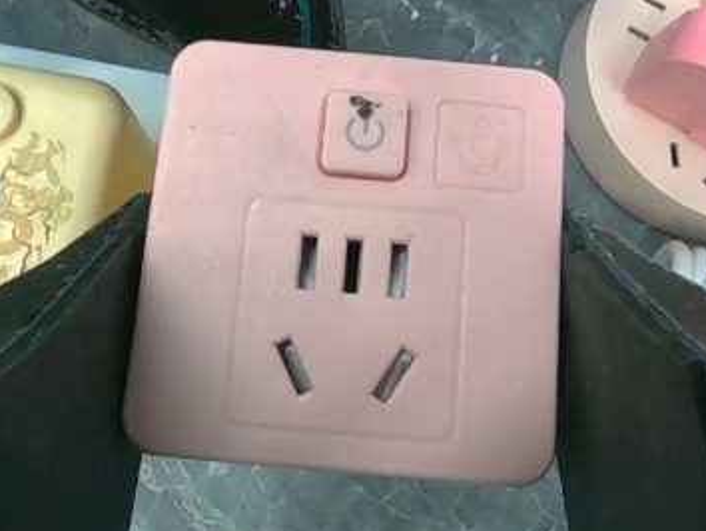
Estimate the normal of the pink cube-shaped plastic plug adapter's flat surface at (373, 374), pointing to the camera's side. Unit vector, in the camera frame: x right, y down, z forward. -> (0.01, -0.03, -1.00)
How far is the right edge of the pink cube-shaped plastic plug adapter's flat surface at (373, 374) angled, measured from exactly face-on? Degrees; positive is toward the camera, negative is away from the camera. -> -2
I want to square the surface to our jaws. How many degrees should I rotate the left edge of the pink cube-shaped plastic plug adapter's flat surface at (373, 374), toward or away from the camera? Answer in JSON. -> {"turn": "away", "degrees": 1}
